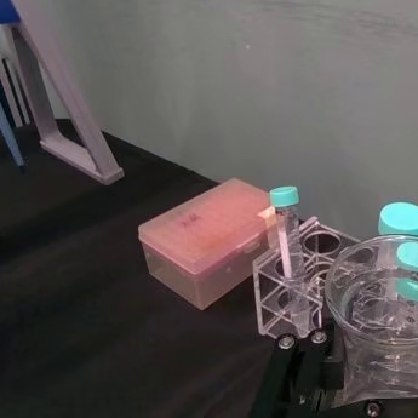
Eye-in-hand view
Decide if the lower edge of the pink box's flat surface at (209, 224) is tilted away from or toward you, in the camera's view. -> toward me
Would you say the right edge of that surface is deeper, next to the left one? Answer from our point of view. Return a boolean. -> false
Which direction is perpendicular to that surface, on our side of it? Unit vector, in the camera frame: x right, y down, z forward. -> (-0.13, -0.84, -0.53)
